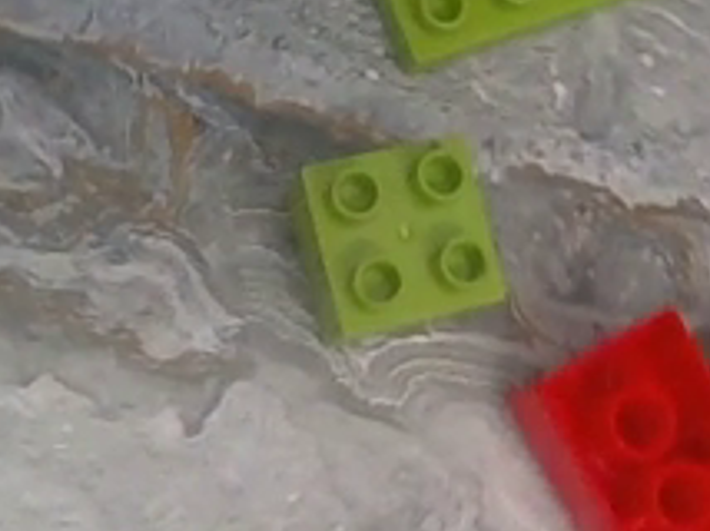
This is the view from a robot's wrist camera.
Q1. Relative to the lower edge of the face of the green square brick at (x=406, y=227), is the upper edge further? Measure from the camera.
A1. yes

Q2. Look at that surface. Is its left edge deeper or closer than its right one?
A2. closer

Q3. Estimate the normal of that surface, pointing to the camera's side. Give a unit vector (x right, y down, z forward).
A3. [0.19, -0.16, -0.97]

